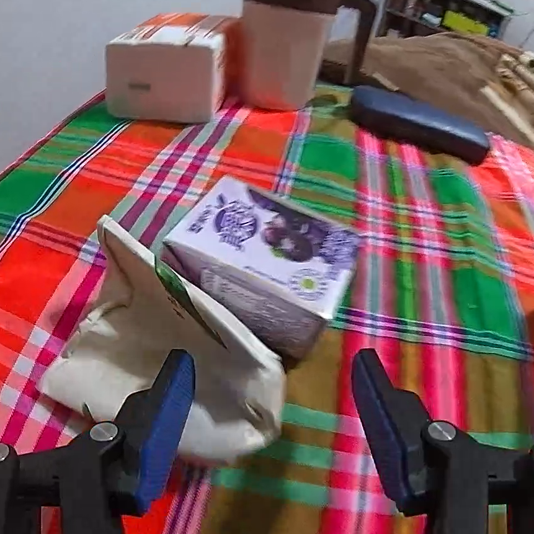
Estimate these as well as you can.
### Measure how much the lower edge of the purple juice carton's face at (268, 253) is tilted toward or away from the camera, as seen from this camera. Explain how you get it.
Normal (right, down, forward): (0.11, -0.60, -0.79)
Result: 39° toward the camera.

